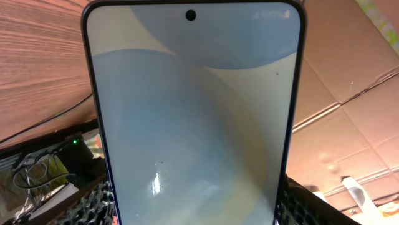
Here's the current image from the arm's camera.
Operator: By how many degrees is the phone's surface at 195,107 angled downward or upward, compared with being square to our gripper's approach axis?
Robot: up by 8°
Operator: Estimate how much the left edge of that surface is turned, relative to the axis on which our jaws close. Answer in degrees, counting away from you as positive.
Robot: 2
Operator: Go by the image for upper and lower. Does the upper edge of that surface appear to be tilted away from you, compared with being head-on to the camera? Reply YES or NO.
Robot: NO
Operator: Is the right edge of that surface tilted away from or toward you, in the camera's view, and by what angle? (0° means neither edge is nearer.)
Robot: toward by 3°
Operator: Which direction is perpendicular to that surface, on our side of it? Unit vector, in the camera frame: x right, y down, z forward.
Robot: x=-0.04, y=0.31, z=-0.95
